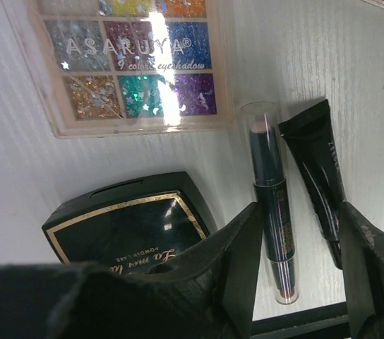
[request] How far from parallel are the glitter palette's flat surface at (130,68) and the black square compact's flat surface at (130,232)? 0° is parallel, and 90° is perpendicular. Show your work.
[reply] Normal (right, down, forward): x=-0.14, y=0.44, z=-0.89
Other normal: x=-0.13, y=0.39, z=-0.91
Result: 3 degrees
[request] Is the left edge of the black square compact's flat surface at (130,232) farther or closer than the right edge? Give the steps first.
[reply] Normal (right, down, forward): x=-0.13, y=0.39, z=-0.91
Result: farther
